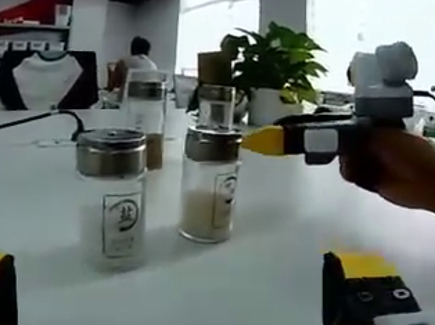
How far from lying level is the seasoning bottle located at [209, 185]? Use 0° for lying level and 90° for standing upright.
88°
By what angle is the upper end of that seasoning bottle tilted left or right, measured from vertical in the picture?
6° right
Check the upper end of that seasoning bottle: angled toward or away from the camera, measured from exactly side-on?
toward the camera
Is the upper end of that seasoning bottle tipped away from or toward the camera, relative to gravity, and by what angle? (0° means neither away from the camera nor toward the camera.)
2° away from the camera
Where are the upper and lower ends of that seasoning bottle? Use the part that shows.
[215, 127] and [202, 242]
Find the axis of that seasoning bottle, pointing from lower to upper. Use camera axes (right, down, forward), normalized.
[0.10, -0.97, -0.23]
